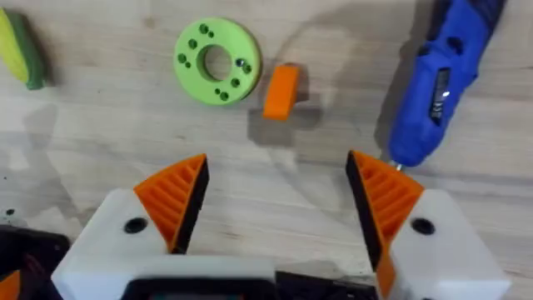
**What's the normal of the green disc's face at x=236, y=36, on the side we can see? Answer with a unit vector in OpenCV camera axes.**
[-0.17, 0.31, -0.94]

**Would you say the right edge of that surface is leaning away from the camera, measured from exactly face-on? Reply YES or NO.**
NO

